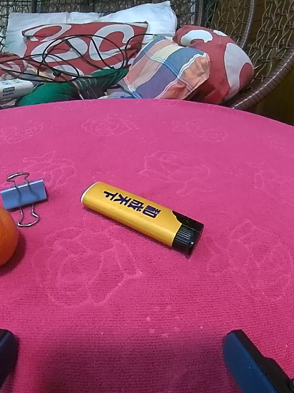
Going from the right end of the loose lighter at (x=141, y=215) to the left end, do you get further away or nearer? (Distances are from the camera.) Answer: further away
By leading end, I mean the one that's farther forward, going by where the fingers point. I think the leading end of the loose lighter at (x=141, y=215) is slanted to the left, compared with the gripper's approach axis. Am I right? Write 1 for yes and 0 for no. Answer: 1
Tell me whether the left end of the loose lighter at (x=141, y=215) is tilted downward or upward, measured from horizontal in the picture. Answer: up
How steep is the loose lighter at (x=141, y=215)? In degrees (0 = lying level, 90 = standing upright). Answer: 0 degrees
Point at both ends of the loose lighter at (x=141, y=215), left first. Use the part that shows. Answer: (x=83, y=190) and (x=198, y=242)
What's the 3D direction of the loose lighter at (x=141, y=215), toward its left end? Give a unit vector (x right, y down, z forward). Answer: (-0.87, -0.36, 0.33)
